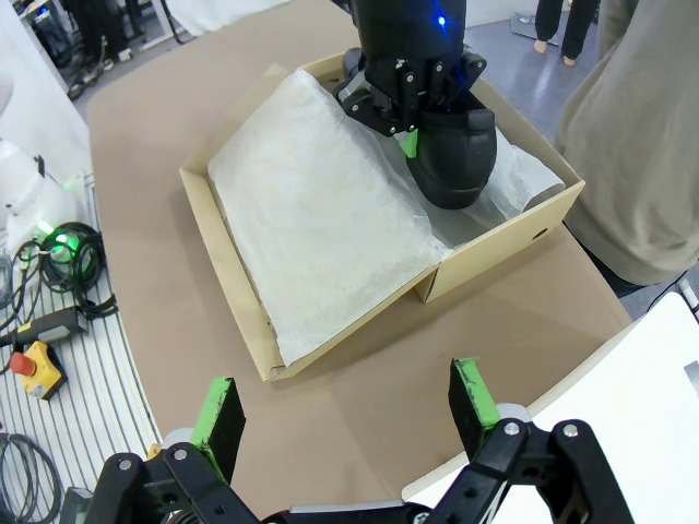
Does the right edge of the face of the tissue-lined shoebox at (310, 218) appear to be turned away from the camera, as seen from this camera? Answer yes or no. No.
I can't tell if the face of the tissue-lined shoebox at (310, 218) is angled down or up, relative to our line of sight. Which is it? Up.
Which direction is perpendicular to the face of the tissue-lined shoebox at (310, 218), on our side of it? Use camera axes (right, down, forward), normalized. (-0.55, -0.07, -0.83)
